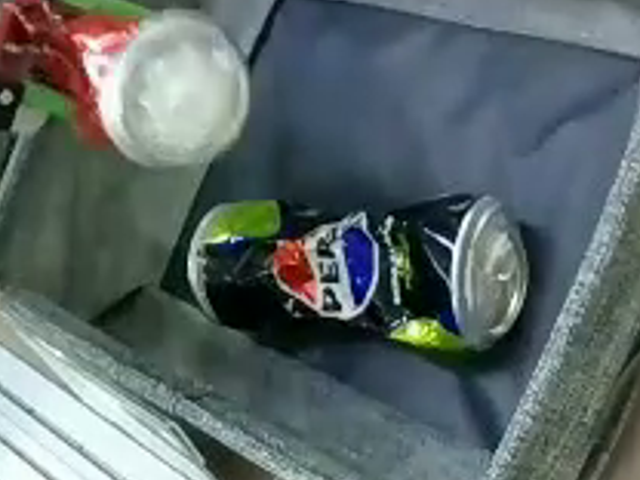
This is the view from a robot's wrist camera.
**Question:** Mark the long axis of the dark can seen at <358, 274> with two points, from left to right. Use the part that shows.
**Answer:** <188, 266> and <528, 282>

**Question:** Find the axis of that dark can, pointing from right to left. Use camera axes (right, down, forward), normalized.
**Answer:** [-0.83, -0.02, 0.56]

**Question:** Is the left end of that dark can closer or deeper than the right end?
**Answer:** Deeper

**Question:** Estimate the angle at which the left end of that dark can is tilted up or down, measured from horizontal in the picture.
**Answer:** Up by 3 degrees

